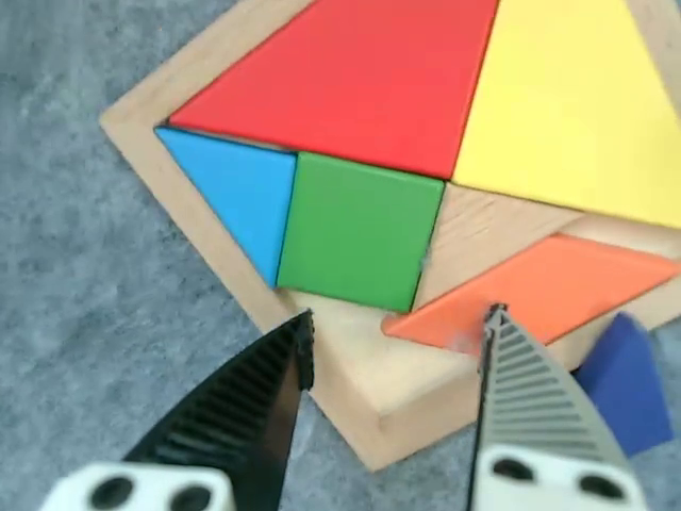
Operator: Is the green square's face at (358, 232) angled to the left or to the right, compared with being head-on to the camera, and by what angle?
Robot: 3 degrees left
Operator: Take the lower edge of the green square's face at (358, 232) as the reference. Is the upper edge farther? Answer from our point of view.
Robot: no
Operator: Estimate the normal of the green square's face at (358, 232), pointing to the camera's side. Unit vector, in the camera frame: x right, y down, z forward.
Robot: (-0.08, 0.29, -0.95)
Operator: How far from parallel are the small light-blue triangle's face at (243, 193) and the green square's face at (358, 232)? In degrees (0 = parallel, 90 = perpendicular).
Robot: 0 degrees
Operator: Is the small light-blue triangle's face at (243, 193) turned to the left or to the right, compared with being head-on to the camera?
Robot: left
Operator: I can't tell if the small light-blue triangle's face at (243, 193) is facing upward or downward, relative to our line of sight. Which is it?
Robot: down
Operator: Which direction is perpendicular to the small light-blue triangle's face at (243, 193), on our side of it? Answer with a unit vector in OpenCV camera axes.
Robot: (-0.07, 0.30, -0.95)
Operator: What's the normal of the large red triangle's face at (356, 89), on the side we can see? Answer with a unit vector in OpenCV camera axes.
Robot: (-0.07, 0.28, -0.96)
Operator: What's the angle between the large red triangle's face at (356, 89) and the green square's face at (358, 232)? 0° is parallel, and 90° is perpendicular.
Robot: 1 degree
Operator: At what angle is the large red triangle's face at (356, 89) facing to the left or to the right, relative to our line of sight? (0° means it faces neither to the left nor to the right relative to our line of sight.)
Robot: 2 degrees left
